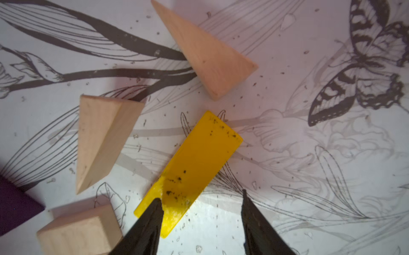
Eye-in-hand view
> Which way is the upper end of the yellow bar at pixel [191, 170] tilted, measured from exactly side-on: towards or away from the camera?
Towards the camera
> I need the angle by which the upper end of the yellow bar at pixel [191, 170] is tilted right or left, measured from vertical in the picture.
34 deg right
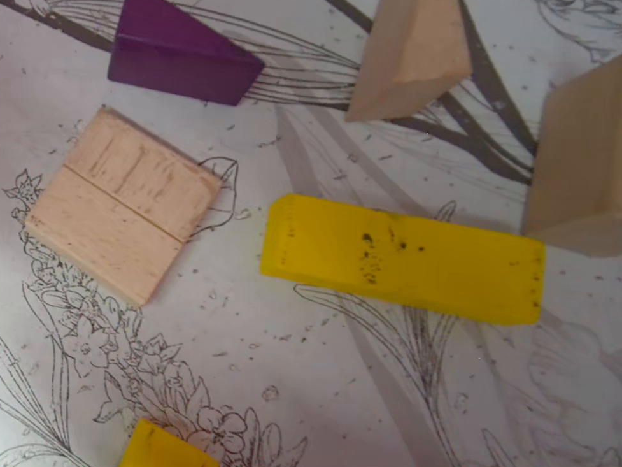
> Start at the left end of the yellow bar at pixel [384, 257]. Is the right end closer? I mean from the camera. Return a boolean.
False
